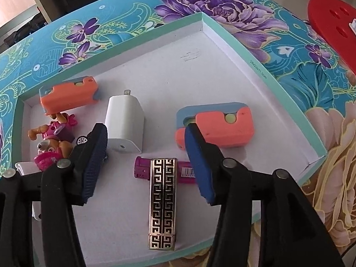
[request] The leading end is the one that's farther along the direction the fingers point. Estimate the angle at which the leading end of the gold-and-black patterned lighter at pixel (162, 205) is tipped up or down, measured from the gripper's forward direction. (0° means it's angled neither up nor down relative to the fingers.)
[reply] Up by 47°
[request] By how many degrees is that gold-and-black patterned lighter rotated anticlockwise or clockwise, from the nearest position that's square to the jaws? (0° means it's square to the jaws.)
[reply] 0°
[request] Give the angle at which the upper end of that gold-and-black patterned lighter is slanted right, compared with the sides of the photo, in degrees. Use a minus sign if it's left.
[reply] 0
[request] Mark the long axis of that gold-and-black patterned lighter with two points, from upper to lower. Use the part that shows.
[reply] (162, 158) and (162, 250)
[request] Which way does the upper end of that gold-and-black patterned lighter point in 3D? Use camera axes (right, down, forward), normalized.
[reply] [-0.06, -0.98, 0.19]
